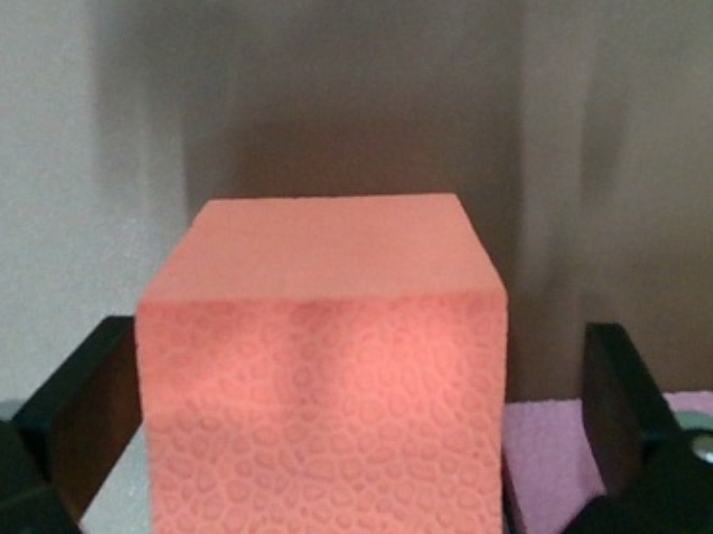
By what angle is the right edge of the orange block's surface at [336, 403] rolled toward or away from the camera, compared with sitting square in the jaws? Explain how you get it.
Normal (right, down, forward): x=-0.02, y=0.37, z=-0.93
Line between the fingertips: x=1.00, y=-0.01, z=-0.08
Result: 3° away from the camera
